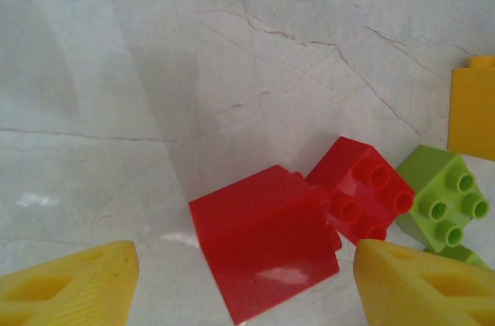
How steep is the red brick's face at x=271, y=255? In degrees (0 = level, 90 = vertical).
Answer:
3 degrees
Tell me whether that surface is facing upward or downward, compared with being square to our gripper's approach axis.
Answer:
up
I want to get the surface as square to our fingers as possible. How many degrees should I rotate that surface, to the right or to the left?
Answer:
turn it 14 degrees left
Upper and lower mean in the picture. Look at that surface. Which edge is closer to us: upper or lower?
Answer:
upper
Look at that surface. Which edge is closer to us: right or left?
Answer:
left
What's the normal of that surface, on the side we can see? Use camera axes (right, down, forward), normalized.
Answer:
x=0.25, y=0.21, z=-0.95
